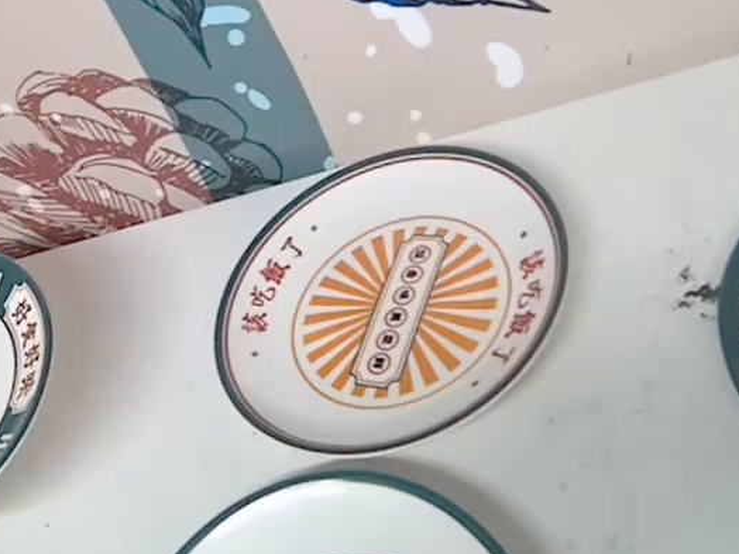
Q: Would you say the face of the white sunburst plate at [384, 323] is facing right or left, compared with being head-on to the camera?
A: Left.
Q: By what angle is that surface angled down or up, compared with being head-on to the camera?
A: Up by 38°.
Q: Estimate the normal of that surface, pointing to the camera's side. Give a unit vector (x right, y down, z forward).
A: (-0.35, -0.61, -0.71)
